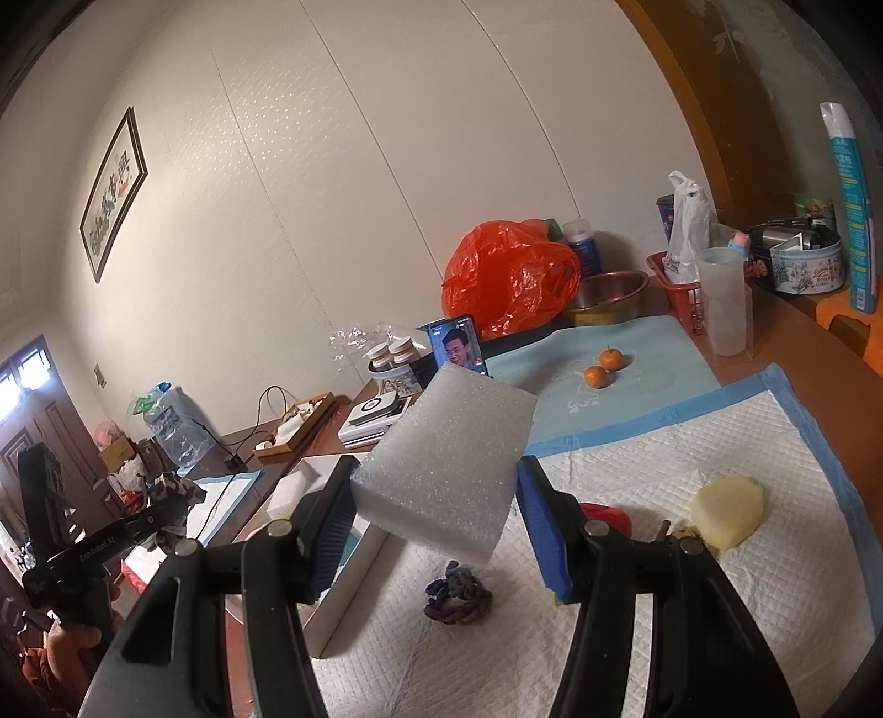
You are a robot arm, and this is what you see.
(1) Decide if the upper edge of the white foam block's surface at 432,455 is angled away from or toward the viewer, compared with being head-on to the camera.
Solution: away from the viewer
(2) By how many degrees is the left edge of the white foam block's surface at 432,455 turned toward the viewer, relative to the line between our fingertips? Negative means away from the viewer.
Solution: 4
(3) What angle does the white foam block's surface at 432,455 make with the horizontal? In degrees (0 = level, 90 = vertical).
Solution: 31°
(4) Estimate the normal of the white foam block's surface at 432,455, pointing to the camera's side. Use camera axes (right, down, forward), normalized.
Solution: [0.09, -0.84, -0.54]
